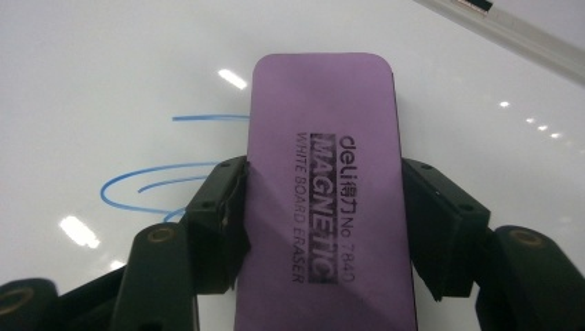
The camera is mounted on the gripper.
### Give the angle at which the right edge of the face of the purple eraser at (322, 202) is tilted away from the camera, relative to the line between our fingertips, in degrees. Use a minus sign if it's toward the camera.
-3

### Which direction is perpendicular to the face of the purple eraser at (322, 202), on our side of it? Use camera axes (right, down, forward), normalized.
x=-0.05, y=-0.25, z=-0.97

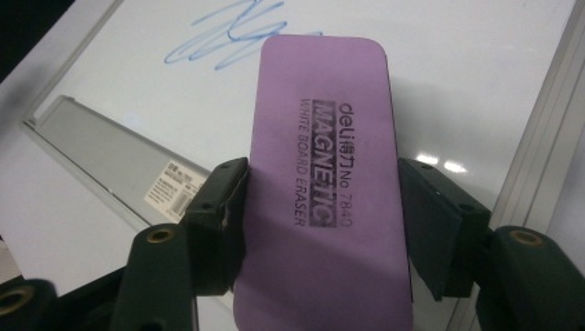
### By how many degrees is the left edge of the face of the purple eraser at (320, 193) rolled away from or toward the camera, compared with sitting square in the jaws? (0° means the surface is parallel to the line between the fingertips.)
away by 3°

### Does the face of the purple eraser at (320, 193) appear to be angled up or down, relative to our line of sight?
up

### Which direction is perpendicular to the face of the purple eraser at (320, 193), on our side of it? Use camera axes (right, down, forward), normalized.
x=-0.04, y=-0.37, z=-0.93

